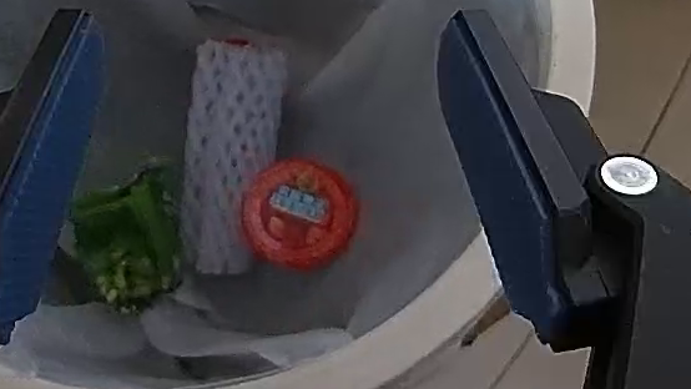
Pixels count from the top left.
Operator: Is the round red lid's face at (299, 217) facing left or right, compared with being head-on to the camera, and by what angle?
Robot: 12 degrees left
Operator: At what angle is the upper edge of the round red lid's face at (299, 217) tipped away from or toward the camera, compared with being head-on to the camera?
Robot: 10 degrees away
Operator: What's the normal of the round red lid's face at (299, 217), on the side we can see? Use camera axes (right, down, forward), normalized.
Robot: [-0.15, -0.19, -0.97]
